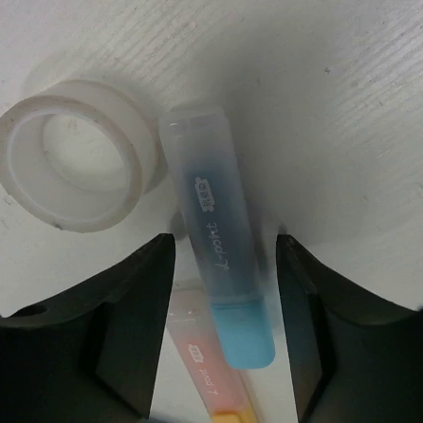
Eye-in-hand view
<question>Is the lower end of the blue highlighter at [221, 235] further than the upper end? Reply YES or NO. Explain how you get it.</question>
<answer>Ends: lower [255, 369]; upper [189, 108]
Axis, upper to lower (right, down, forward): x=0.22, y=0.87, z=0.44
Result: YES</answer>
